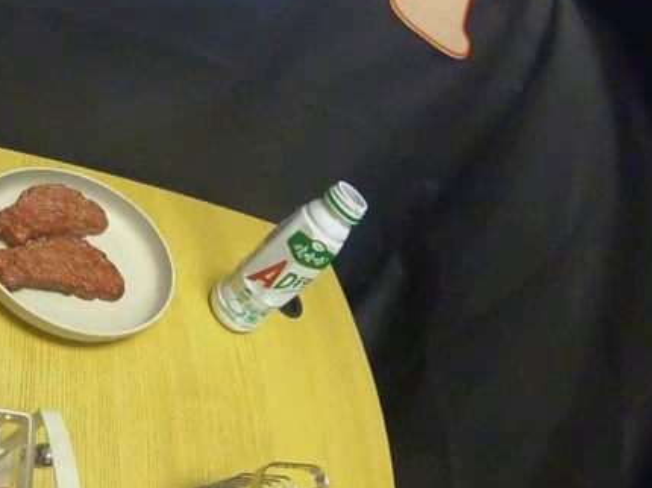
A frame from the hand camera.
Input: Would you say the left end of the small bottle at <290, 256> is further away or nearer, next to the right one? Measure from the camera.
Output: further away
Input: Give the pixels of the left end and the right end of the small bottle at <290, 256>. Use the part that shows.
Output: <219, 321> and <355, 189>
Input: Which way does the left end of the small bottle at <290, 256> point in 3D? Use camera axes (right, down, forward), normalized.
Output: x=-0.69, y=0.69, z=0.24
